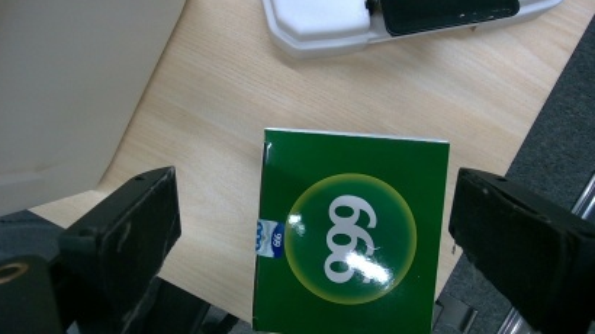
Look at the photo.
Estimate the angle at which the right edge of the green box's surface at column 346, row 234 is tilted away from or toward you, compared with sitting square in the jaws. Toward by 2 degrees.
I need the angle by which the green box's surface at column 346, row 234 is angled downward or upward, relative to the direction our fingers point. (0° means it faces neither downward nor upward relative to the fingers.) Up by 14 degrees.
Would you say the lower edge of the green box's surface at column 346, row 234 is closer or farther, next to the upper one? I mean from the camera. Farther.
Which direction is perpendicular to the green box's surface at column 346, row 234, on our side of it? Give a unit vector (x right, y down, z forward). x=0.01, y=0.08, z=-1.00
